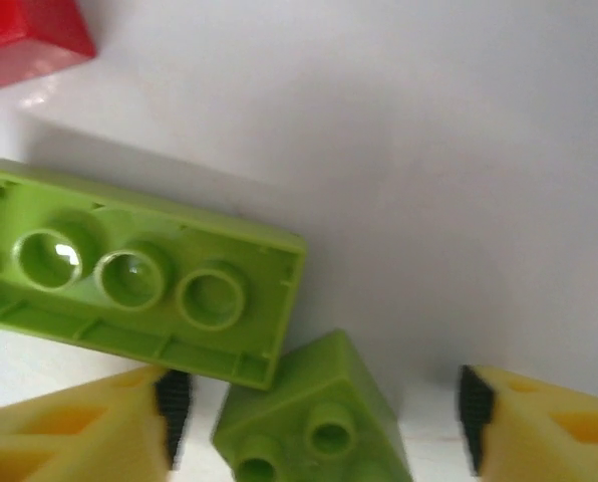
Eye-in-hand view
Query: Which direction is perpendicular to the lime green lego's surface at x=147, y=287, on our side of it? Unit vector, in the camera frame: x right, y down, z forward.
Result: (-0.05, 0.25, -0.97)
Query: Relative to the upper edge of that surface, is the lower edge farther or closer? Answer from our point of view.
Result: farther
